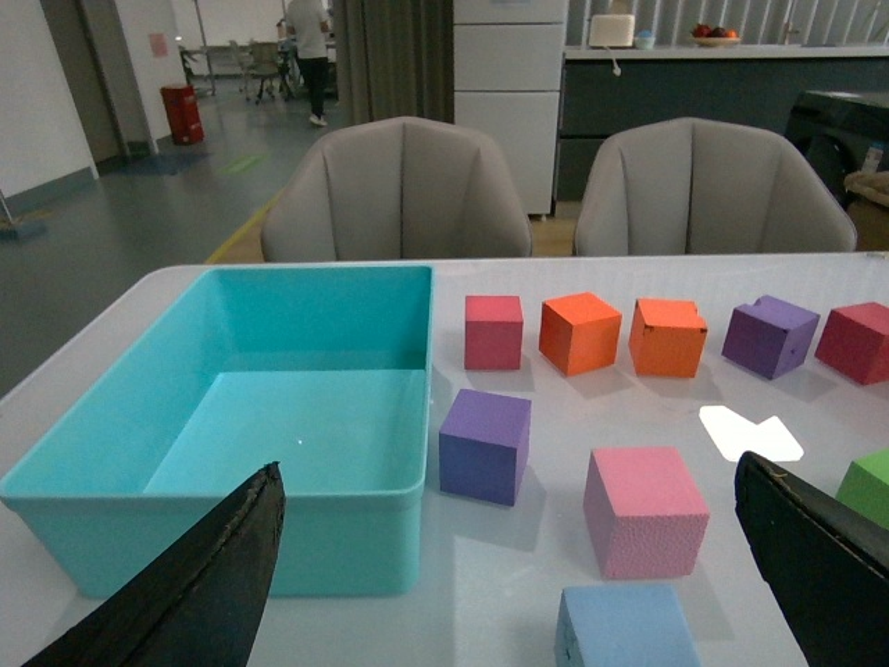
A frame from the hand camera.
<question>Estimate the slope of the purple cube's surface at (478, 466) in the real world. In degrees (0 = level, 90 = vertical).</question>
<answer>87°.</answer>
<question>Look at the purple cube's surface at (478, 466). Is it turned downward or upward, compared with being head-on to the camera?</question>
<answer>Down.</answer>
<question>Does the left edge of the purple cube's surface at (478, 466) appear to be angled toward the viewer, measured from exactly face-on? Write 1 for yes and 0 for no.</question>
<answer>0</answer>
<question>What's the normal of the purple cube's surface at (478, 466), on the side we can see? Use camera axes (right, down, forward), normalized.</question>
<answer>x=-0.26, y=0.52, z=-0.81</answer>
